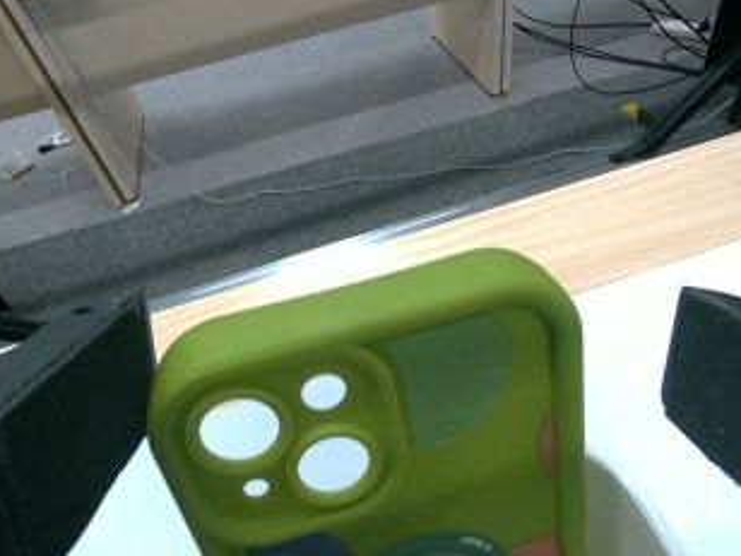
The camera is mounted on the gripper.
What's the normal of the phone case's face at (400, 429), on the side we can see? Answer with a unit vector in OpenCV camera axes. [0.14, 0.41, -0.90]
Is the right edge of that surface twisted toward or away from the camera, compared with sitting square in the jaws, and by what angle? 7 deg away
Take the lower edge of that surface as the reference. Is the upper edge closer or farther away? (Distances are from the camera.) Closer
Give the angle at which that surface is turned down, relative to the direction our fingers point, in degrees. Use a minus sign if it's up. 6
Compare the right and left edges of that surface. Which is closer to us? Left
